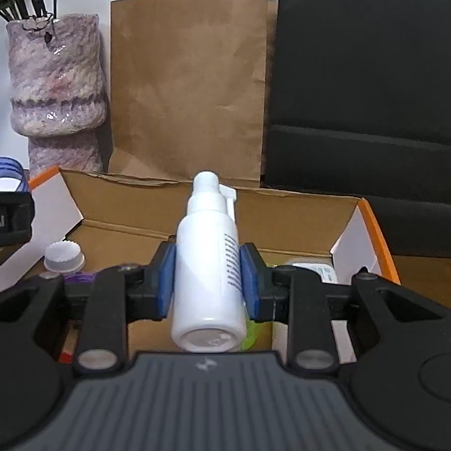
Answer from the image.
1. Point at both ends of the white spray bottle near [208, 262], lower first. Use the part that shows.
[207, 352] and [208, 171]
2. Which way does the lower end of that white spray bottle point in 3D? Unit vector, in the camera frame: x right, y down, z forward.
x=0.04, y=0.66, z=-0.75
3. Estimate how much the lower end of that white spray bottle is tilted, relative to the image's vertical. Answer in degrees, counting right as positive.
0
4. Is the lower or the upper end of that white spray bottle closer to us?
the lower end
